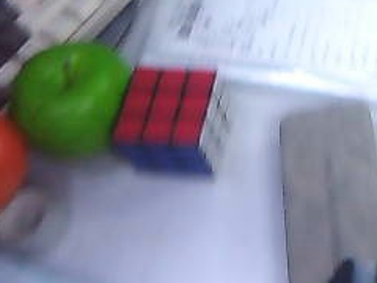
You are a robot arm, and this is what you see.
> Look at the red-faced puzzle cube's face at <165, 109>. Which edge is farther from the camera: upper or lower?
upper
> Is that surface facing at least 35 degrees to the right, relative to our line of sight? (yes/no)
no
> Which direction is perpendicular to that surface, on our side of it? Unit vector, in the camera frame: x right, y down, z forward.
(-0.26, -0.41, -0.88)
